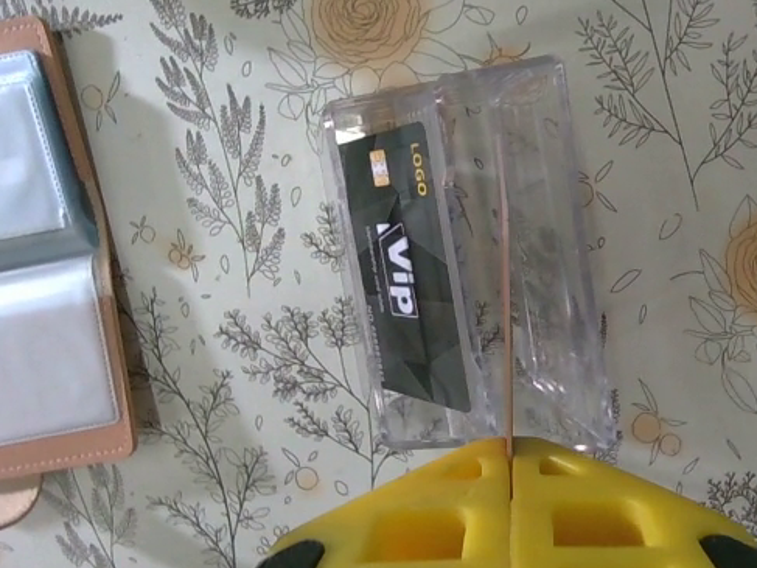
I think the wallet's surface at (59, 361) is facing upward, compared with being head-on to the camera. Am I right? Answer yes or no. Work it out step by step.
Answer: Normal (right, down, forward): (-0.23, 0.13, -0.96)
Result: no
